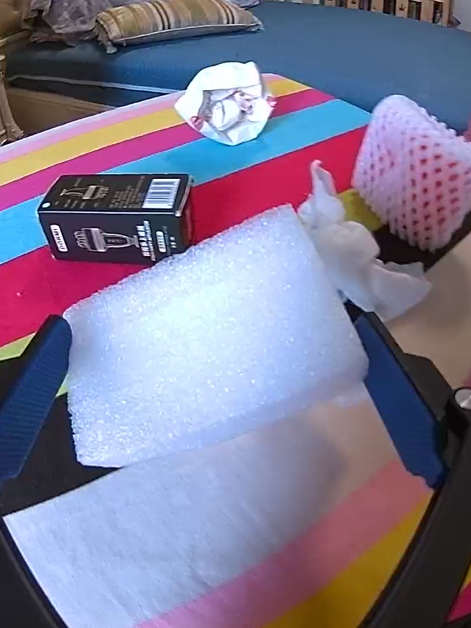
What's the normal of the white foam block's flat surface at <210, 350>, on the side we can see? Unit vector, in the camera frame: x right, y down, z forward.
[-0.25, -0.25, -0.93]
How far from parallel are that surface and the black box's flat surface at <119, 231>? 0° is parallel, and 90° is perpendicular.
66 deg
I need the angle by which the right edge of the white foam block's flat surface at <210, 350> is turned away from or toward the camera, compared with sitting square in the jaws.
18 deg toward
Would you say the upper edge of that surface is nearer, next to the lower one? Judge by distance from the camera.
No
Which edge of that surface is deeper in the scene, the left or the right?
Left
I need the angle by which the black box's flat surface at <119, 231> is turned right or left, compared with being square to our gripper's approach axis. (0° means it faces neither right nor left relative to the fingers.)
6 deg left
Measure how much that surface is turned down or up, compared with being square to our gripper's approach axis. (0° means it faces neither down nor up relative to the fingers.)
21 deg down
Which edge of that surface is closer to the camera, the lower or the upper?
Upper
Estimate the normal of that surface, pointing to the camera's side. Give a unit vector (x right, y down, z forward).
[-0.05, 0.77, -0.64]
